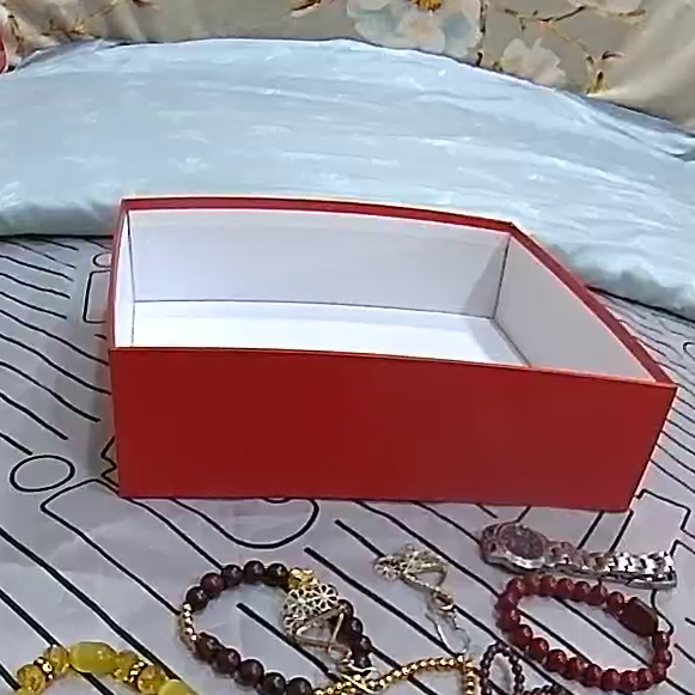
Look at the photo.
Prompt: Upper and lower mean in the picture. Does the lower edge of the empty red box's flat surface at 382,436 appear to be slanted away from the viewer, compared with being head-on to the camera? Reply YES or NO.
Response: YES

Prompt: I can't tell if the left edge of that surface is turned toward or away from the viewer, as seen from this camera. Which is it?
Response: toward

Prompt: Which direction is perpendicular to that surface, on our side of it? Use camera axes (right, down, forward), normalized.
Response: (0.20, 0.49, -0.85)

